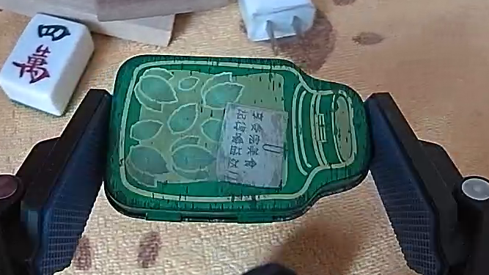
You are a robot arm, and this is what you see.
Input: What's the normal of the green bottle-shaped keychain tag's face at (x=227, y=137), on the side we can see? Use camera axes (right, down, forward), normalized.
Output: [0.05, -0.29, -0.96]
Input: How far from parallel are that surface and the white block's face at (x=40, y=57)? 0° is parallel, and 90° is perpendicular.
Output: 7 degrees
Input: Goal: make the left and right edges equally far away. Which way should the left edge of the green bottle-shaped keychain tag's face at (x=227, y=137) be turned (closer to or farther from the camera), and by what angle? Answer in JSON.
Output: {"turn": "farther", "degrees": 1}
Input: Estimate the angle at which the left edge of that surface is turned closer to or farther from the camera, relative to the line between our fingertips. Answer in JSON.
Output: {"direction": "closer", "degrees": 1}
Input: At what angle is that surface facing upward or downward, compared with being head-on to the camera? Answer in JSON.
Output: {"direction": "up", "degrees": 17}
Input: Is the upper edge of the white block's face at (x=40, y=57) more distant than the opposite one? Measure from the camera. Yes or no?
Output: Yes
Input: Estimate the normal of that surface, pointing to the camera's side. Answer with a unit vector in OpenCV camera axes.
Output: [0.03, -0.39, -0.92]
